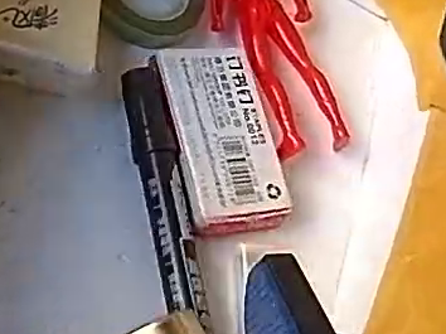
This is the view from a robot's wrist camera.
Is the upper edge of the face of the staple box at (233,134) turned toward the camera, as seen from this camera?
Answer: no
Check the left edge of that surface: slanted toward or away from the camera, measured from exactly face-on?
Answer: toward
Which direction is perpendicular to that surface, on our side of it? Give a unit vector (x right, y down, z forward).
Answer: x=0.36, y=-0.40, z=-0.84
